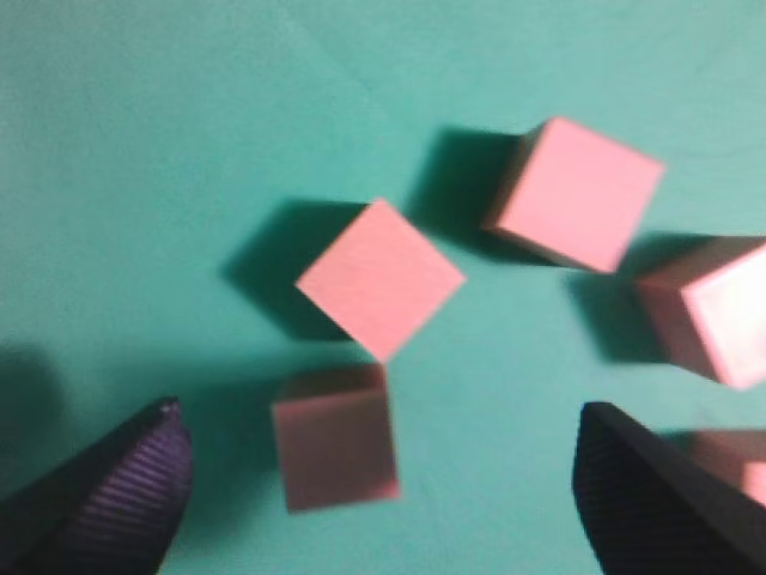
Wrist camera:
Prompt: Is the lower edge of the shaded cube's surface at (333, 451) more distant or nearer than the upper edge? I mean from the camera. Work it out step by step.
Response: Normal (right, down, forward): x=0.01, y=0.13, z=-0.99
Result: more distant

